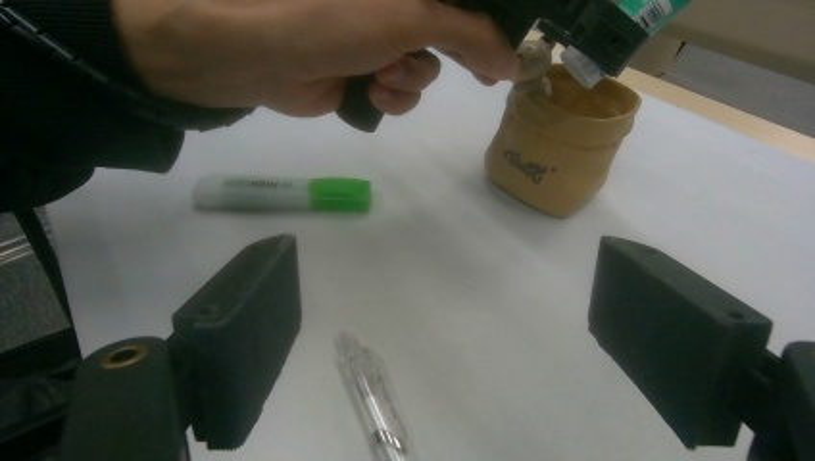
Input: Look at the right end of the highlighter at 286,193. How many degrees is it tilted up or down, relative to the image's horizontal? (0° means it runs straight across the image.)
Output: 1 degree down
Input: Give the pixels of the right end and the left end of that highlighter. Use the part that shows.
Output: 370,194 and 193,192
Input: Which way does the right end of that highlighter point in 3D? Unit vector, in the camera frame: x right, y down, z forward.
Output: [1.00, 0.01, 0.02]
